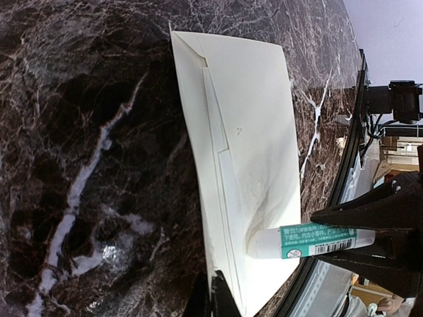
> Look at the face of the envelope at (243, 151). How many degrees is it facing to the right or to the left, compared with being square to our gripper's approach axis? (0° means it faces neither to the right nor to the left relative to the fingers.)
43 degrees right
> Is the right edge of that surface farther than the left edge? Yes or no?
yes
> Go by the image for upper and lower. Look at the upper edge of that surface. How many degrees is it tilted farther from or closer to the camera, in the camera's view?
2 degrees closer
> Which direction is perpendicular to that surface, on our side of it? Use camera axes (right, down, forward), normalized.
[0.68, 0.05, -0.74]
